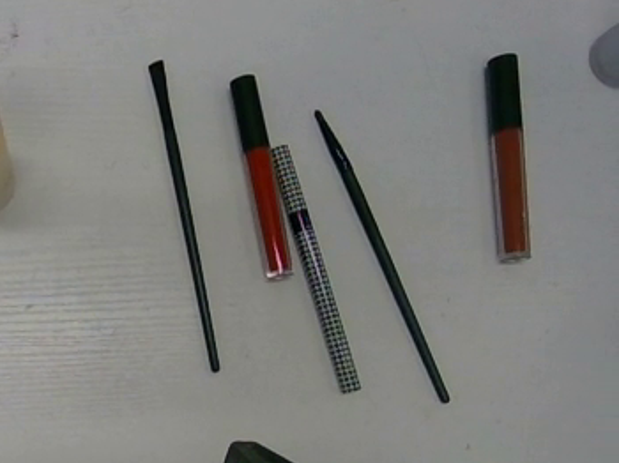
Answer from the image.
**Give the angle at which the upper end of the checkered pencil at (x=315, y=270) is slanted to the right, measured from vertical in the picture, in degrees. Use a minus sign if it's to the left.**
-17

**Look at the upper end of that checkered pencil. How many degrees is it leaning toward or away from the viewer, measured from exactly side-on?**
Away by 5 degrees

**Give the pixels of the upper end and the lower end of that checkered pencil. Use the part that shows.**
(x=278, y=147) and (x=351, y=392)

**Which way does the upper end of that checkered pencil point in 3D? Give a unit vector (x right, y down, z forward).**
x=-0.30, y=-0.94, z=0.14

